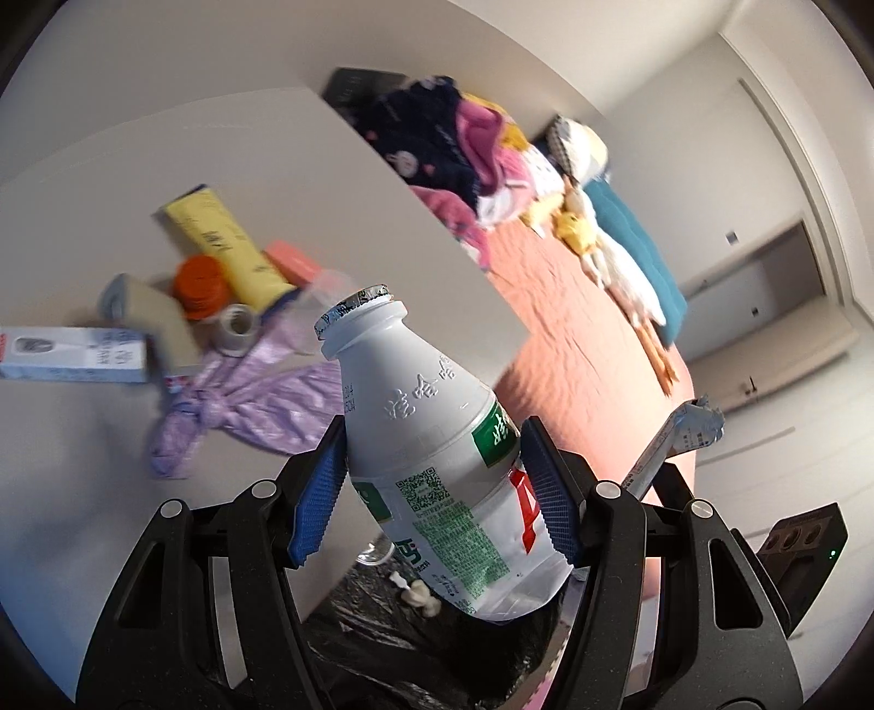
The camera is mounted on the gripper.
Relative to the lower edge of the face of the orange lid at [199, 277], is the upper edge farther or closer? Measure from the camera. farther
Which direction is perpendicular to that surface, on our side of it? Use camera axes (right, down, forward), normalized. x=0.56, y=-0.34, z=-0.76
